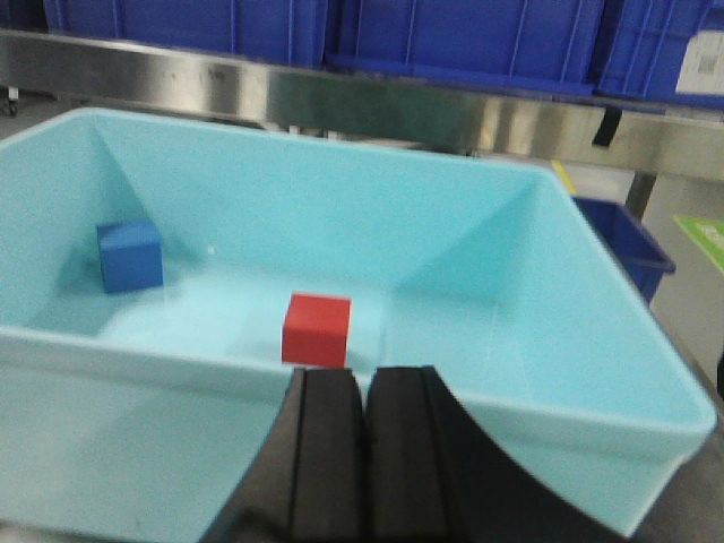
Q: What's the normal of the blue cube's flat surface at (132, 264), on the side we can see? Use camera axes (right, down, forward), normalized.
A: (0.49, 0.49, -0.72)
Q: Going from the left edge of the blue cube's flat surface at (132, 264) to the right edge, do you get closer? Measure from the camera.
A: nope
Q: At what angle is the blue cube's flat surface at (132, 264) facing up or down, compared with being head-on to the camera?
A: 29 degrees down
